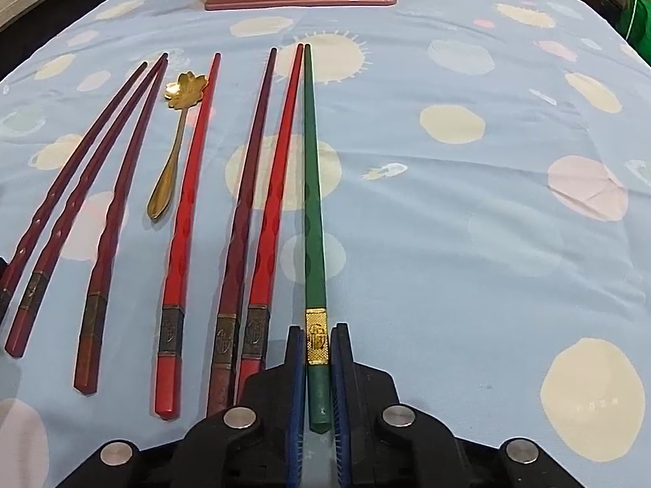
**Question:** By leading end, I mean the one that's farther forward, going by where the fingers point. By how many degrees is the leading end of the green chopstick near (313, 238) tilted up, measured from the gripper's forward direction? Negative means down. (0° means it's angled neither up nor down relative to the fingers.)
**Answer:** 36

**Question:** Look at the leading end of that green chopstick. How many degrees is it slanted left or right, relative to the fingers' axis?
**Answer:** 3° left

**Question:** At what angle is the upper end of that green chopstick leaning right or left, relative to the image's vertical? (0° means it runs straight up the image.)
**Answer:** 2° left

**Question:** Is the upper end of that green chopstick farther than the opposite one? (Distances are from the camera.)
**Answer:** yes

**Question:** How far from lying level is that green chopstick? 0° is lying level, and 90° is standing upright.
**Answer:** 2°

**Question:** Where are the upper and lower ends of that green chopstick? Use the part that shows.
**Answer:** (307, 44) and (321, 433)

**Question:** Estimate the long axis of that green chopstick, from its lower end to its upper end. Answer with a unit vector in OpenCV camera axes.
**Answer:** x=-0.05, y=-0.78, z=0.63

